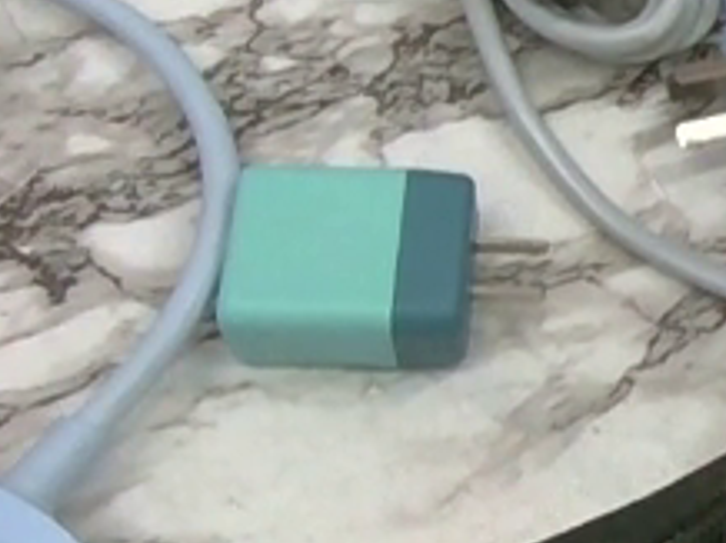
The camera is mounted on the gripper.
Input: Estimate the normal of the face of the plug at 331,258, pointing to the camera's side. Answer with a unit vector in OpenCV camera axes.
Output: x=-0.11, y=-0.42, z=-0.90
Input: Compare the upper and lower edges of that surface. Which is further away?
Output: upper
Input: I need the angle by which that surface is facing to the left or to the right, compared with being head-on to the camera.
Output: 8 degrees left
